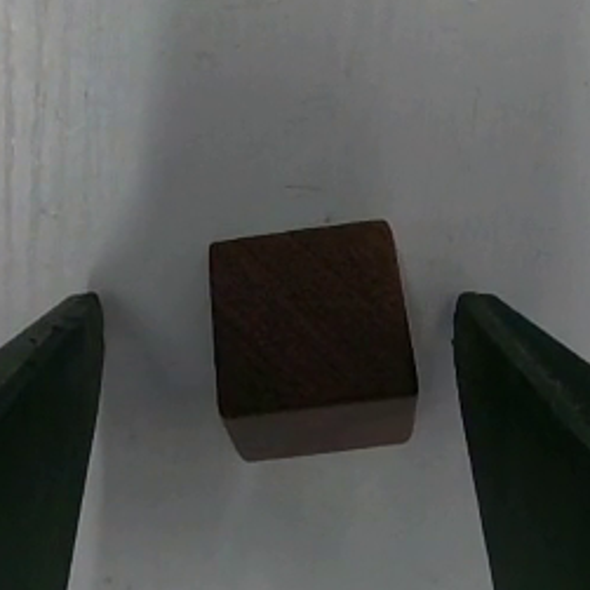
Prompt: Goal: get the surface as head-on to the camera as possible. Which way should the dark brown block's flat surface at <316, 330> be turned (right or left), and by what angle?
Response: Turn it 3° right.

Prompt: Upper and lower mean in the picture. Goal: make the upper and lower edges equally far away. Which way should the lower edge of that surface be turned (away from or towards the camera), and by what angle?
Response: Turn it 10° away from the camera.

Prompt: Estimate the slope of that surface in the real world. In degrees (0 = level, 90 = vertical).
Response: 34°.

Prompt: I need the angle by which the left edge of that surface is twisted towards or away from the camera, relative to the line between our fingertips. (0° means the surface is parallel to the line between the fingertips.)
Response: 4° away.

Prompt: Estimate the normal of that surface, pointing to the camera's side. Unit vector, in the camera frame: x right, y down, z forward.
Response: (-0.07, -0.20, -0.98)

